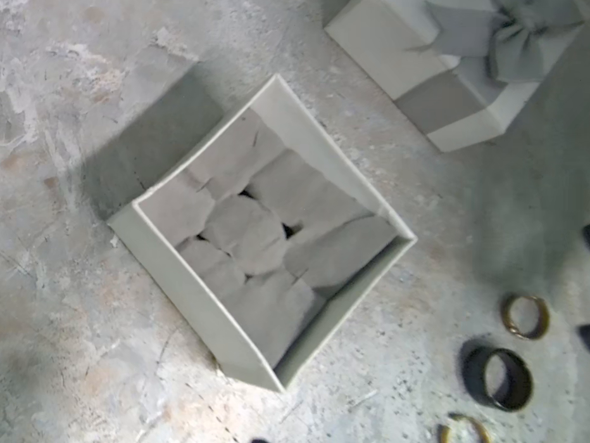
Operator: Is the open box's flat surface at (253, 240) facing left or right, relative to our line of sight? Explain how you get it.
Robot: Normal (right, down, forward): (0.40, -0.27, -0.88)
Result: right
